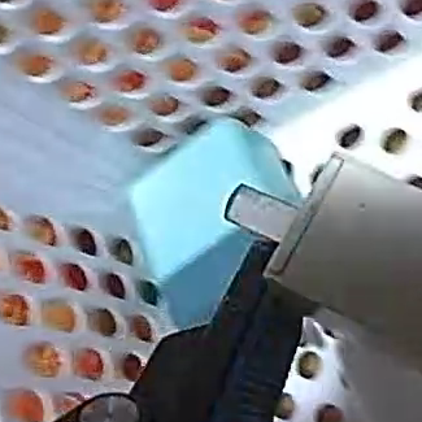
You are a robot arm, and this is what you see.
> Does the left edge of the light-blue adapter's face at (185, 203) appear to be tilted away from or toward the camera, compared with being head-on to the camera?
away from the camera
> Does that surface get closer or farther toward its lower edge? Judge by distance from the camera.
closer
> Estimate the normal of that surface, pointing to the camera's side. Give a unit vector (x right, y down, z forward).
[-0.53, -0.25, -0.81]
